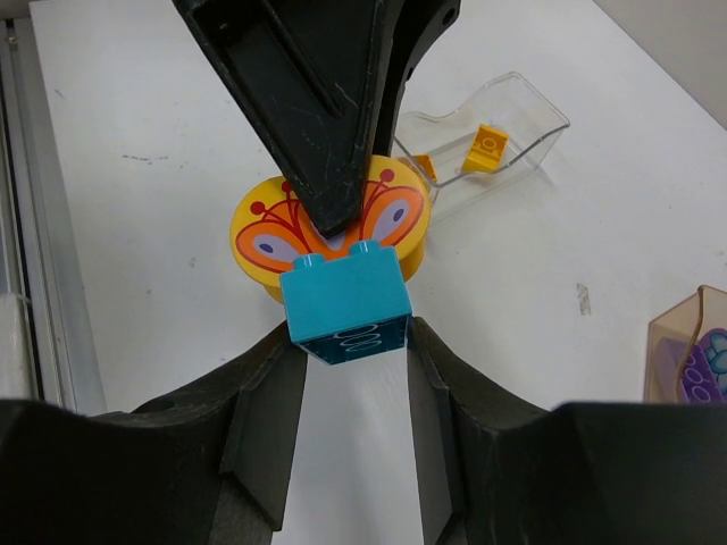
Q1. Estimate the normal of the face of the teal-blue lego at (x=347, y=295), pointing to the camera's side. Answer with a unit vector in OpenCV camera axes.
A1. x=-0.09, y=-0.29, z=-0.95

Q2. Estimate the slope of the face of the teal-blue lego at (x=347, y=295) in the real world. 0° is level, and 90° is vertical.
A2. 15°

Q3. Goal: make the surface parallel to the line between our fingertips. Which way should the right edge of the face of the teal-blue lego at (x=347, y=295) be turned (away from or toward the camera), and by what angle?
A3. turn it 3° away from the camera

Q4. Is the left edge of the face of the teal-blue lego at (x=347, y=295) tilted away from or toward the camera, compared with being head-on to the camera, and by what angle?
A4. 7° away from the camera

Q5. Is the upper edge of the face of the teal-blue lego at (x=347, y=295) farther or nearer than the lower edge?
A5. farther

